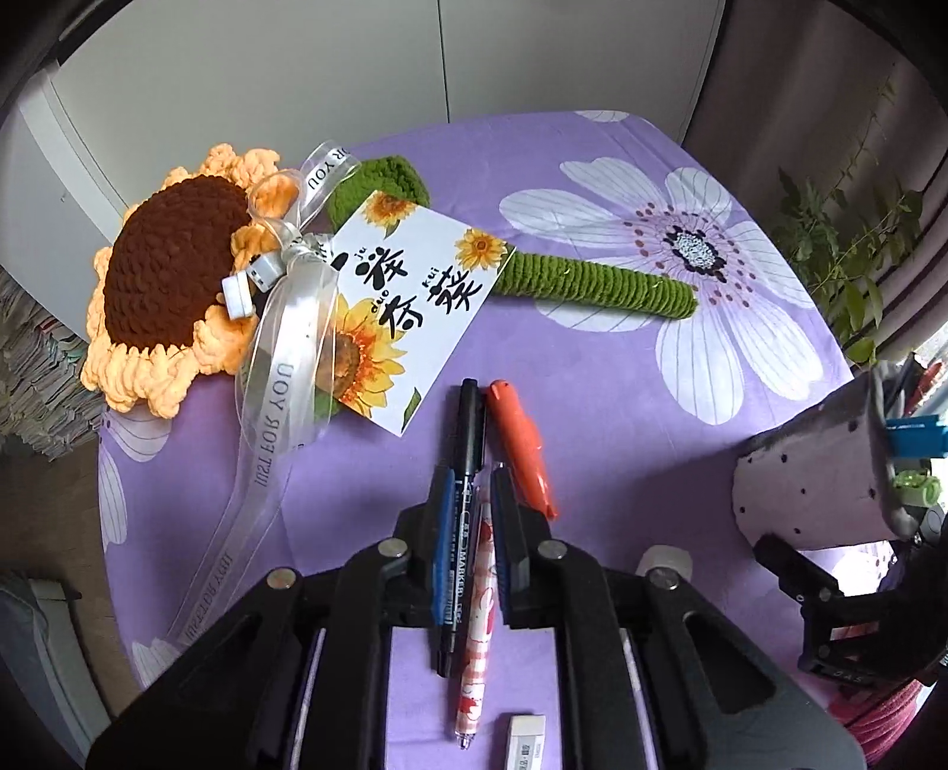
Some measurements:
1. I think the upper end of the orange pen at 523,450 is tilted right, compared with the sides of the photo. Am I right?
No.
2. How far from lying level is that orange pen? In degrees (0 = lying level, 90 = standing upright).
0°.
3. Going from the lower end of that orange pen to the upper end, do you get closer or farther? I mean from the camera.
Farther.
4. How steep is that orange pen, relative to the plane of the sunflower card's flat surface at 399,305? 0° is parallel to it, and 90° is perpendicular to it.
10°.
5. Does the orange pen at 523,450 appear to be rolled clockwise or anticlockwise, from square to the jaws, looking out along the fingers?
Anticlockwise.
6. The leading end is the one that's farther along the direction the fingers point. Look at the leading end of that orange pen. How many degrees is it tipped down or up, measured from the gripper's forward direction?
Up by 51°.
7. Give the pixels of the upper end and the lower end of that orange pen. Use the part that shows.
497,380 and 548,520
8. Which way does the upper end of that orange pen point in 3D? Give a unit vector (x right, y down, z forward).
[-0.30, -0.87, 0.38]
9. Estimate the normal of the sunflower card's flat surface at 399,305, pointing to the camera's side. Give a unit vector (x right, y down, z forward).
[0.05, -0.24, -0.97]
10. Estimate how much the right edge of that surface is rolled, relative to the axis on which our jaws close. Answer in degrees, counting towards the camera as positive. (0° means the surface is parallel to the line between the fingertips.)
-2
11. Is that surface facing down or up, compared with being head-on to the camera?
Up.
